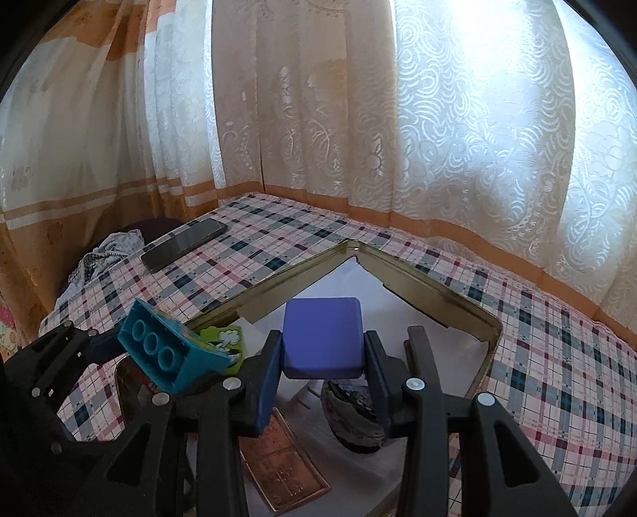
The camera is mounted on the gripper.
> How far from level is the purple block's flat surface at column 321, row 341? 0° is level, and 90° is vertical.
11 deg.
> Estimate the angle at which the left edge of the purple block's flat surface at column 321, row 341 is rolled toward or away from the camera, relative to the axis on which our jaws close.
3 deg away from the camera.
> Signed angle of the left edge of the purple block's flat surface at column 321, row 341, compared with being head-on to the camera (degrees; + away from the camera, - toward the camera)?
3
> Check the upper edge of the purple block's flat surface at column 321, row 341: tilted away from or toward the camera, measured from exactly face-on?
Away from the camera.
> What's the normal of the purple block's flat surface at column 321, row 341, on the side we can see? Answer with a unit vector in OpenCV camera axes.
[-0.06, -0.70, -0.72]
